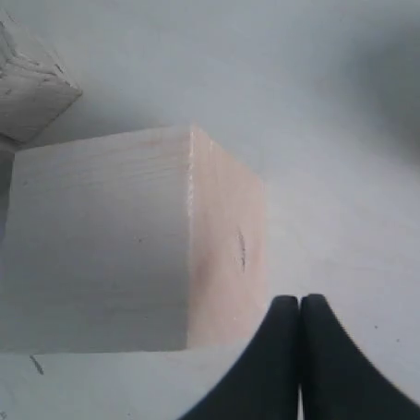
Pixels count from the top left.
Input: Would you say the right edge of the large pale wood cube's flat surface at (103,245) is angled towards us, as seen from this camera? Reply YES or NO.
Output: YES
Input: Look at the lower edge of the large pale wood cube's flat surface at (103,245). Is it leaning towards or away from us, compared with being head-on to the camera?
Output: towards us
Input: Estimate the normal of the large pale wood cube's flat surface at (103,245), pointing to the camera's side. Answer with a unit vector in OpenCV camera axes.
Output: x=-0.42, y=-0.21, z=-0.88
